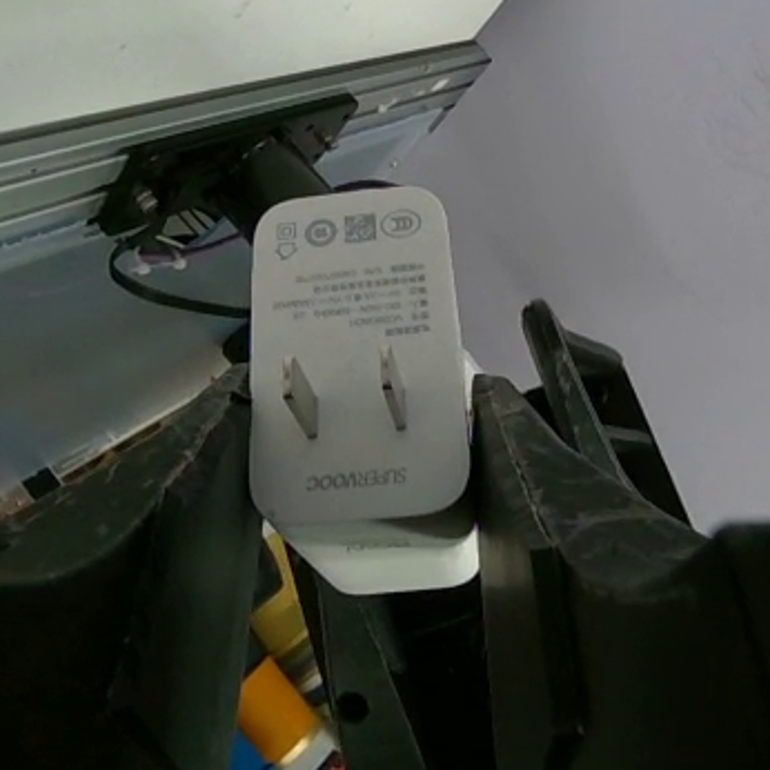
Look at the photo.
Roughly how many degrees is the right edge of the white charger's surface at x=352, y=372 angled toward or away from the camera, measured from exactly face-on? Toward the camera by 7°
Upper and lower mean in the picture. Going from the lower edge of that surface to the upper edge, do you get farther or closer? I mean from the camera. Farther
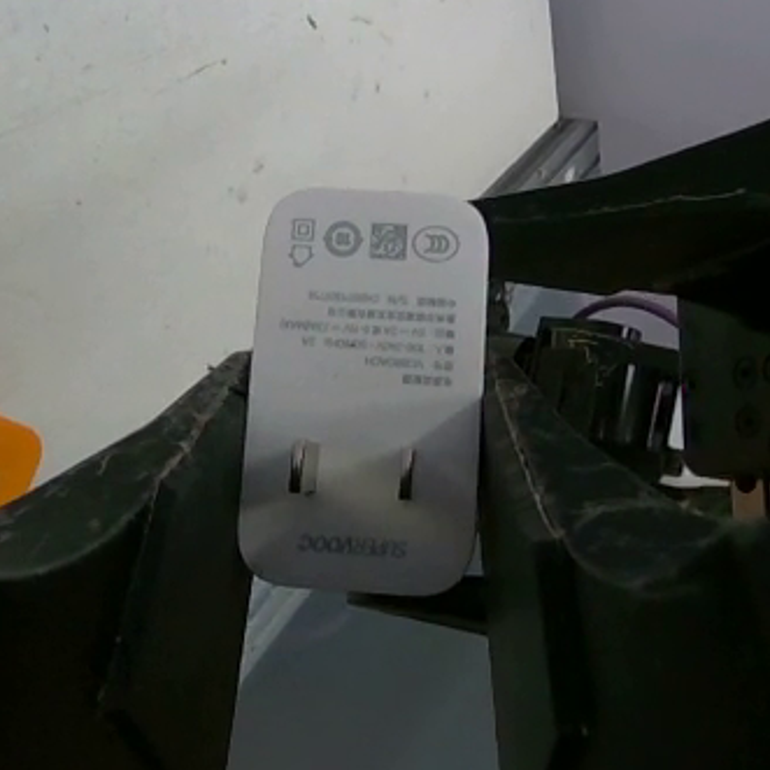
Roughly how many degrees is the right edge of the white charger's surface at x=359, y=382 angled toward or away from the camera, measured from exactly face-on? Toward the camera by 2°
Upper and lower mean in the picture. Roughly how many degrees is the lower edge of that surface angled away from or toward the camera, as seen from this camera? Toward the camera by 7°
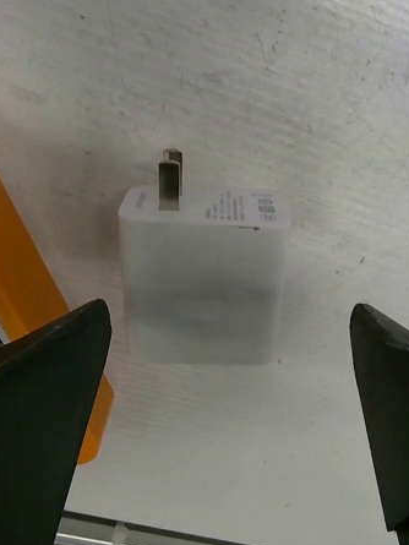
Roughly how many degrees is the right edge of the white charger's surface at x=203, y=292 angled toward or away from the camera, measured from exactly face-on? Toward the camera by 3°
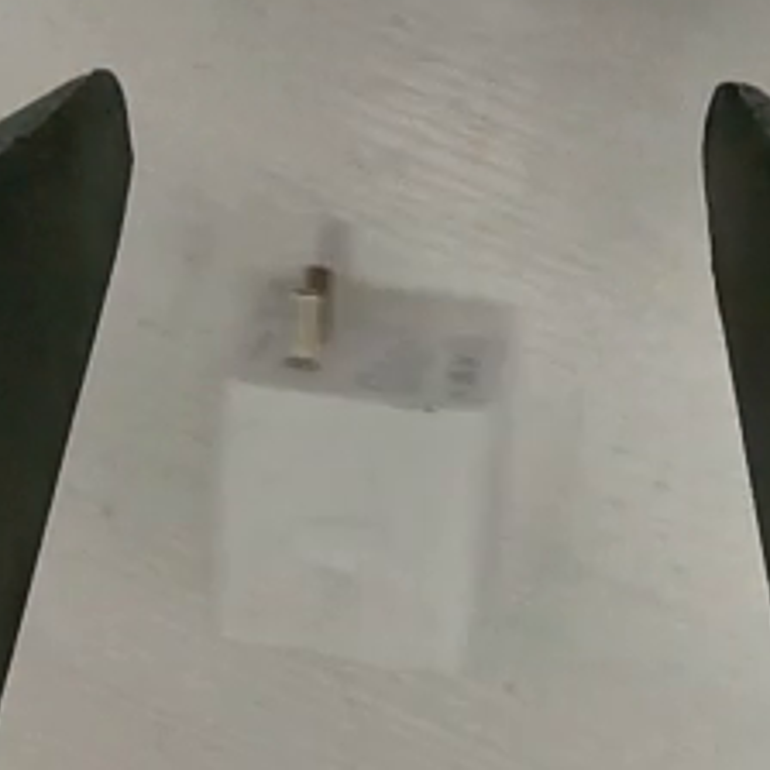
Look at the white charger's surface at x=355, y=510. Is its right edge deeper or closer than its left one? Closer
